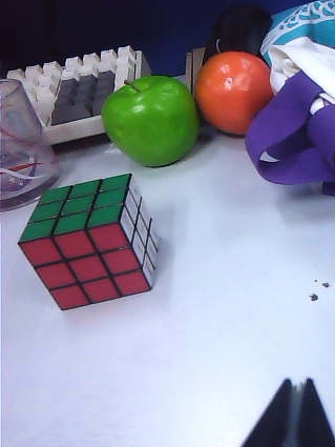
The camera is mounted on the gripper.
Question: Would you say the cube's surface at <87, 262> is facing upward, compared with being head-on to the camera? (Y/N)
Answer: N

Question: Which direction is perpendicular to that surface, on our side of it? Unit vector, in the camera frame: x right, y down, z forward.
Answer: x=-0.06, y=0.58, z=-0.81

